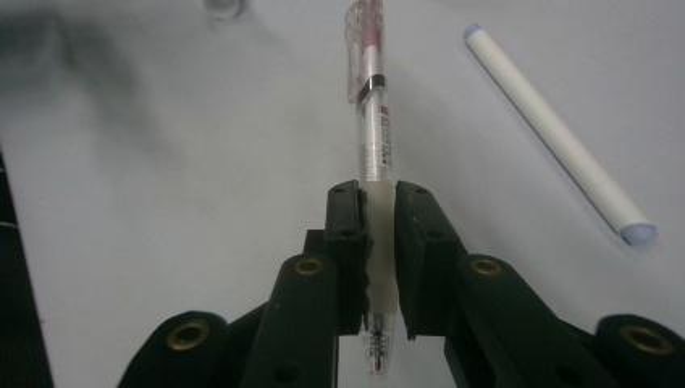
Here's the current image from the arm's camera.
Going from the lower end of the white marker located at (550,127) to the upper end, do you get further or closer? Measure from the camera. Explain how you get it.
Ends: upper (467,28); lower (644,241)
Axis, lower to upper (right, down, forward): (-0.32, -0.82, 0.47)
Result: Further.
